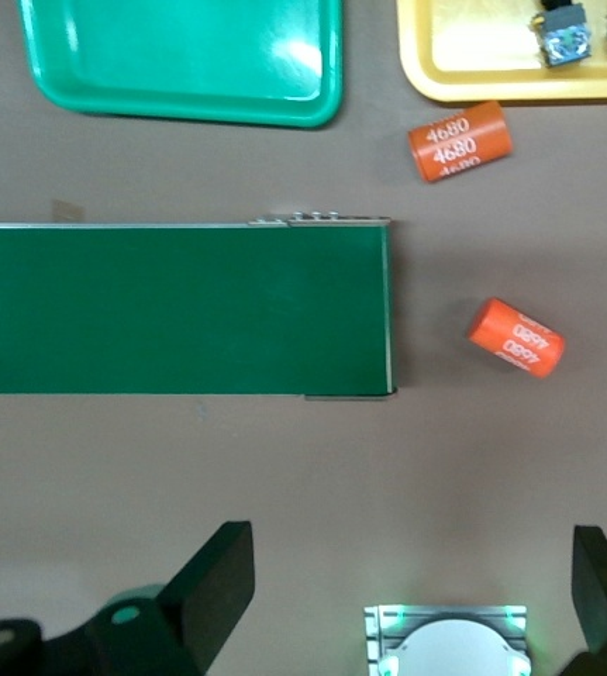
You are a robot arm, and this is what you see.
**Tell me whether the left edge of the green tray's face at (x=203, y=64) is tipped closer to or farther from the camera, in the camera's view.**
farther

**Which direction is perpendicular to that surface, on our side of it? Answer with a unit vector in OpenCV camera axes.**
x=-0.26, y=0.30, z=-0.92

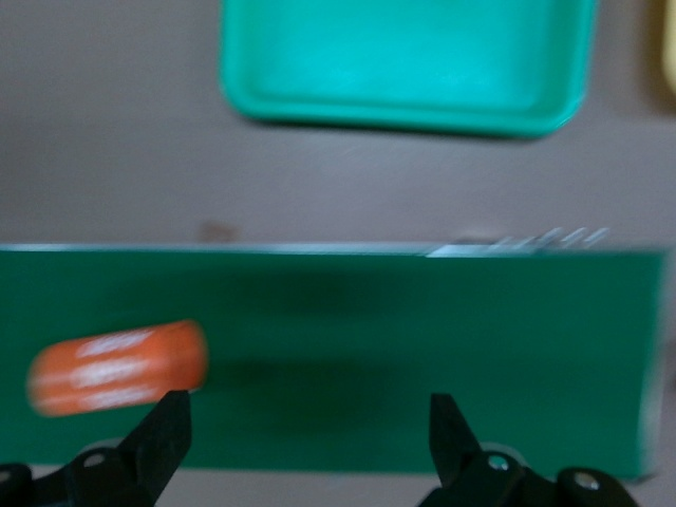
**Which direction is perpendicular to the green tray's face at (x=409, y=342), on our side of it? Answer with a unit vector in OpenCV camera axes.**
x=-0.02, y=0.09, z=-1.00

